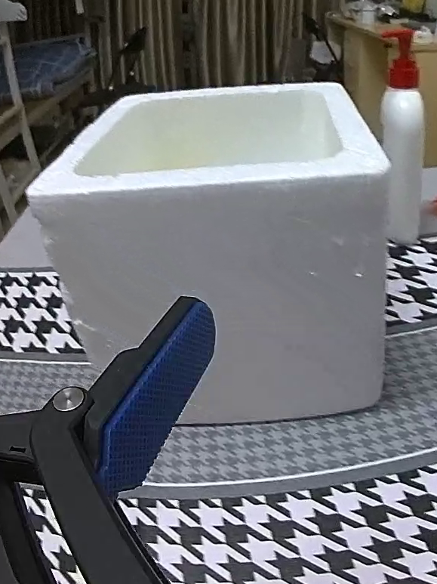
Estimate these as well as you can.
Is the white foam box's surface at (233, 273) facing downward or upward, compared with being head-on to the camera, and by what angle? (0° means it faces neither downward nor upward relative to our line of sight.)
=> 35 degrees down
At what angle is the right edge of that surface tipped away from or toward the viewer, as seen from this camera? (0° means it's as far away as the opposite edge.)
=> 3 degrees toward
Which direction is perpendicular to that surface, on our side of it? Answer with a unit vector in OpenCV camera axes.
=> (-0.07, 0.61, -0.79)
